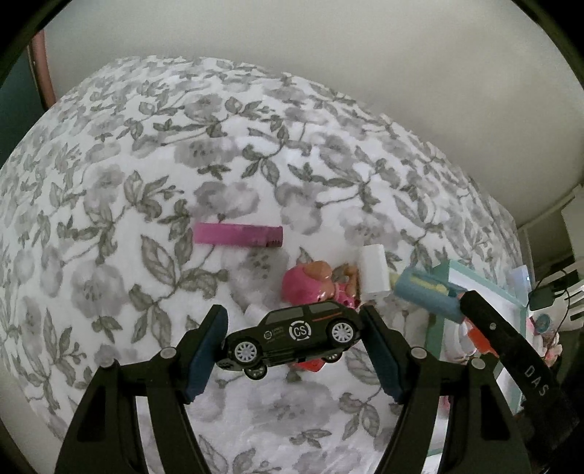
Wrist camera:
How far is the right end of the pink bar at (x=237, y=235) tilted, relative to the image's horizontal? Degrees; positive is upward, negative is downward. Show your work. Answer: Ends: right (x=283, y=238); left (x=192, y=234)
Result: -3
